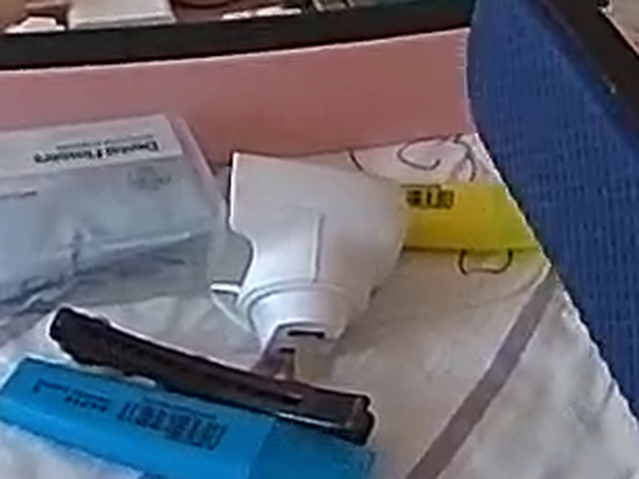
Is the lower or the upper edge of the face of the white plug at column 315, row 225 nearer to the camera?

Lower.

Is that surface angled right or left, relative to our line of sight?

Right.

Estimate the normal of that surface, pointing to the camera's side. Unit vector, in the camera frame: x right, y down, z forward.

x=0.23, y=-0.18, z=-0.96

